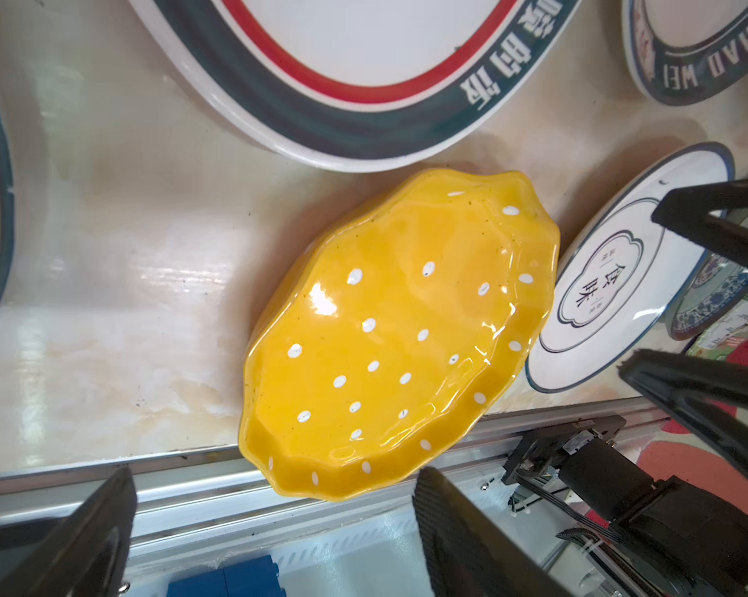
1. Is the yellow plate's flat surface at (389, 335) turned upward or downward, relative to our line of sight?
Down.
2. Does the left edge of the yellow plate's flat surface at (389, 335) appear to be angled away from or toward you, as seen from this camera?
Toward.
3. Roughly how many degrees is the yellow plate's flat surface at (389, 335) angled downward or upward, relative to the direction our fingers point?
Down by 3°.
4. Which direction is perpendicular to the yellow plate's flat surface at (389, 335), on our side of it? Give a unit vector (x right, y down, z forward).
(0.56, 0.47, -0.68)
